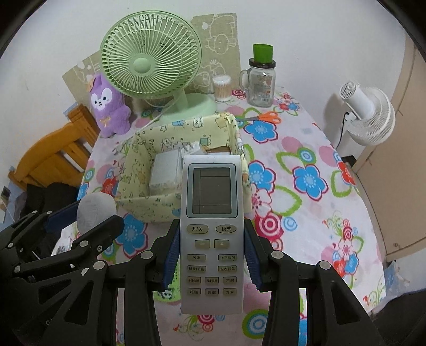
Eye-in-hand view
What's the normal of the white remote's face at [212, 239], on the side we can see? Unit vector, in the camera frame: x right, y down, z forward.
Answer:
x=-0.01, y=-0.36, z=-0.93
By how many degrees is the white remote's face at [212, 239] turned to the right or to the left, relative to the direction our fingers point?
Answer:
to the left by 1 degree
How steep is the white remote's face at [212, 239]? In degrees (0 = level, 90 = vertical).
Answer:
15 degrees
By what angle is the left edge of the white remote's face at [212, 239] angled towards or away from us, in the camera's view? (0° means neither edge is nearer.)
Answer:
away from us by 1 degree
